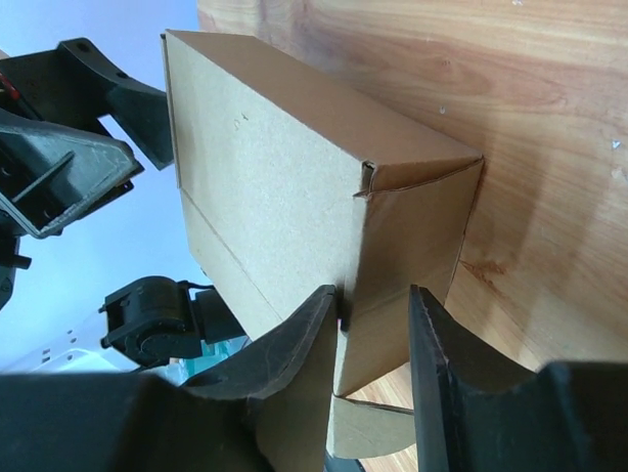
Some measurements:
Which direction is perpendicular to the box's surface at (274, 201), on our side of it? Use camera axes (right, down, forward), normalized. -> x=-0.85, y=0.22, z=-0.48
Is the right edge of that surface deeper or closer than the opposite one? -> closer
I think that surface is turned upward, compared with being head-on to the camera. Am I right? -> no
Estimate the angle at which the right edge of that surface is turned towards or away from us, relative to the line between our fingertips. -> 50° towards
